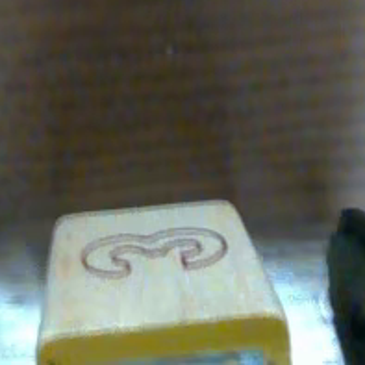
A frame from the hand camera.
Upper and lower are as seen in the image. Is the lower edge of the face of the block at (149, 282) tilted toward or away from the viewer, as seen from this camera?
Toward.
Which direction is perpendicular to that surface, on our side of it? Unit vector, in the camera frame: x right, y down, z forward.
x=-0.04, y=-0.90, z=-0.43
